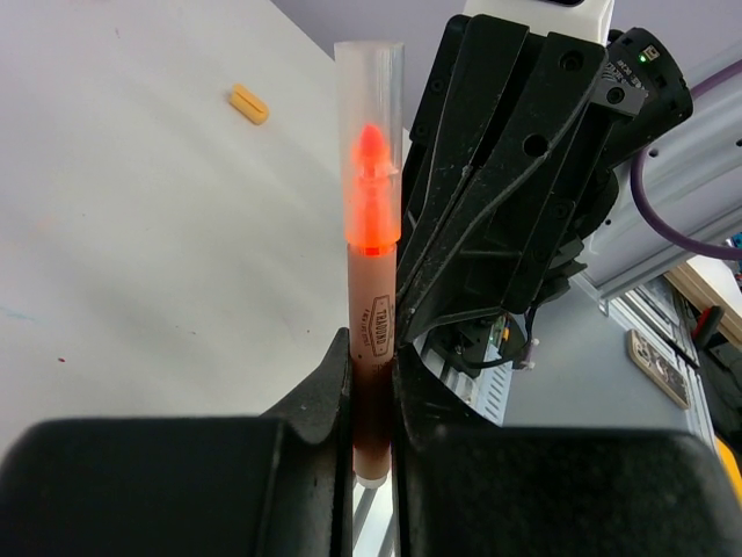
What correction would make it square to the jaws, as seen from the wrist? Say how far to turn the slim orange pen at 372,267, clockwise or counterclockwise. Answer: turn it 1 degree CCW
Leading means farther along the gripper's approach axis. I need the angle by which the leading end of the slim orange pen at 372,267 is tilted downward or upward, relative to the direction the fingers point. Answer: 68 degrees up
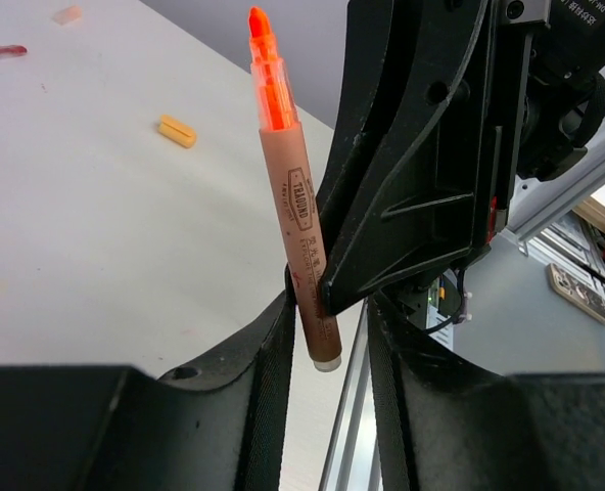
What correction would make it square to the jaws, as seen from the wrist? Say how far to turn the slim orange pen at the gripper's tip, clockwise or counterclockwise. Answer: turn it 8 degrees CW
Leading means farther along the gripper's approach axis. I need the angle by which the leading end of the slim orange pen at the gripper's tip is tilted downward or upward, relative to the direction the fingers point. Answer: 67 degrees up
